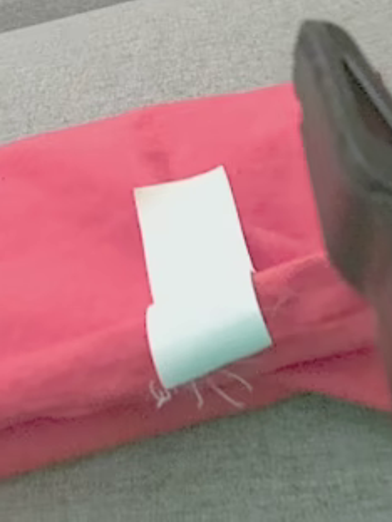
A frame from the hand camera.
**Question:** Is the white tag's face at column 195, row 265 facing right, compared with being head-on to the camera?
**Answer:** No

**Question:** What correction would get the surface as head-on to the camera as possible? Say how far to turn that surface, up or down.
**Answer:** Turn it down by 47 degrees

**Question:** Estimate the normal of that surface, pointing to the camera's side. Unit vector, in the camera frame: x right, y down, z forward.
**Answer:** (-0.29, -0.70, -0.65)

